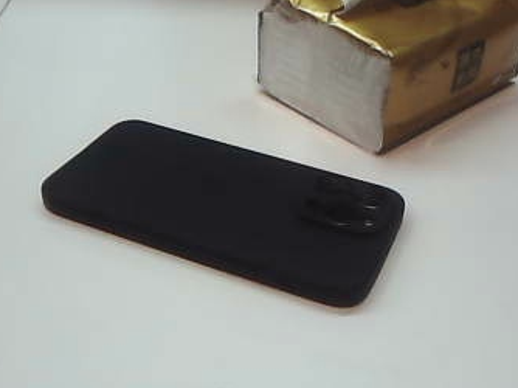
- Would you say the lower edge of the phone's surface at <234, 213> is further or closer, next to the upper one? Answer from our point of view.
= closer
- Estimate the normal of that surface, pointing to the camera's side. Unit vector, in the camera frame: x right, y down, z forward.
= (0.01, -0.79, -0.62)
